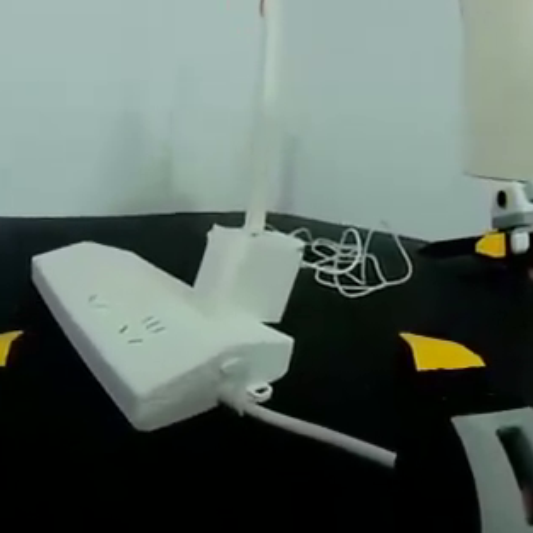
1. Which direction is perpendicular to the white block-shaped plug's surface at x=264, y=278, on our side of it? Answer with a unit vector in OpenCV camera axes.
x=0.69, y=0.32, z=-0.65
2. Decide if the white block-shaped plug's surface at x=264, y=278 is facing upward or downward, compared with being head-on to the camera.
Down.
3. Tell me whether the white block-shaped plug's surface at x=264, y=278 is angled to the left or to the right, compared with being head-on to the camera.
Right.
